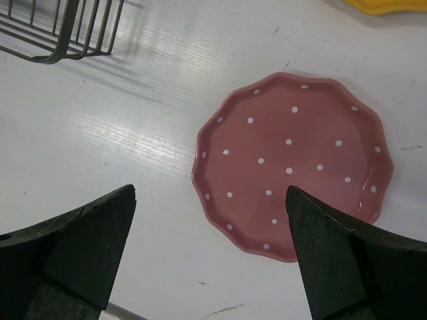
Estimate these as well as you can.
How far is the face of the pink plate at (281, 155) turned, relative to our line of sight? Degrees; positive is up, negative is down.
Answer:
-11
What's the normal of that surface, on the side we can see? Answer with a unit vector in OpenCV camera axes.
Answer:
[-0.19, 0.20, -0.96]
